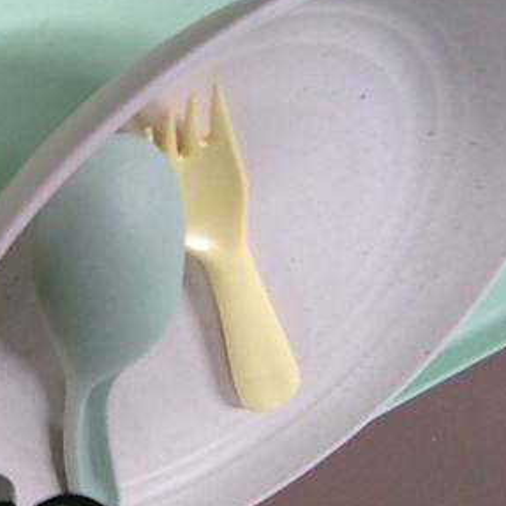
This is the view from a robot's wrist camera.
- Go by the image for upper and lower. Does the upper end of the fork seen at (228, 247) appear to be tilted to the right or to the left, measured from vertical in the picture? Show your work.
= Ends: upper (186, 94); lower (271, 409)
Result: left
